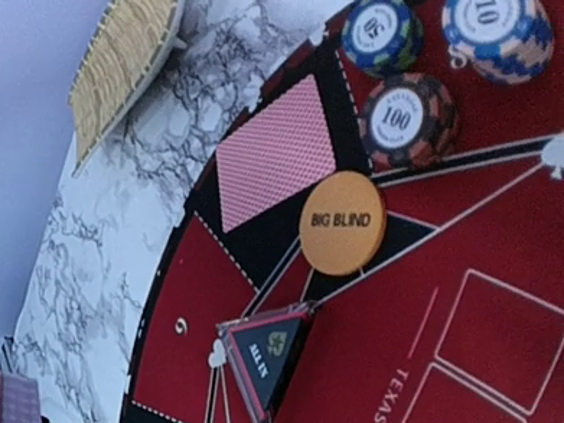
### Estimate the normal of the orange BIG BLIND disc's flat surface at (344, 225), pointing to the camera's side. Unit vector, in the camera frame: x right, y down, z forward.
x=-0.69, y=-0.25, z=-0.67

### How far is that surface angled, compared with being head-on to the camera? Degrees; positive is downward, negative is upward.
-18

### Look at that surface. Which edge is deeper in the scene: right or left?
the left edge

